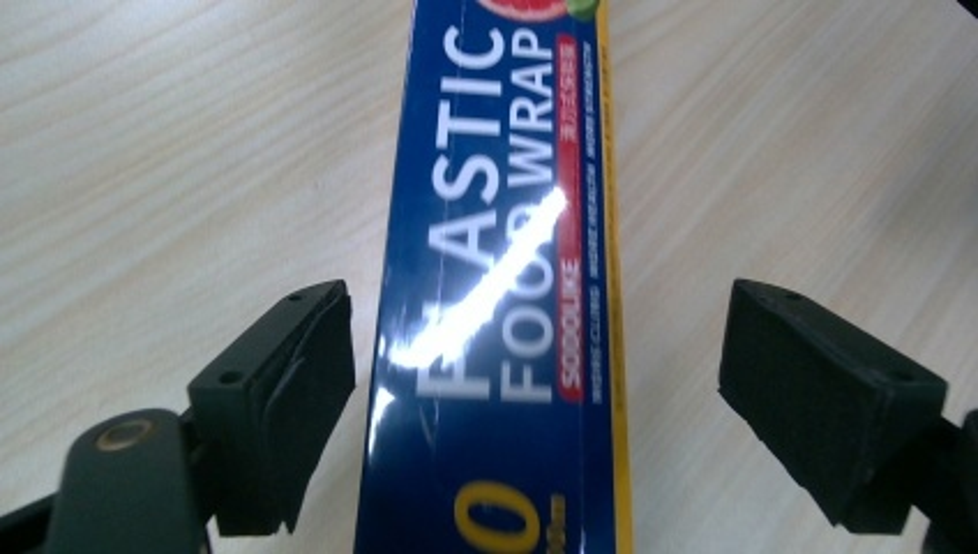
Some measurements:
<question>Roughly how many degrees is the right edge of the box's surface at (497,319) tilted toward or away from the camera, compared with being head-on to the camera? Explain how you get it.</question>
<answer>Normal (right, down, forward): x=0.10, y=-0.30, z=-0.95
Result: 6° away</answer>
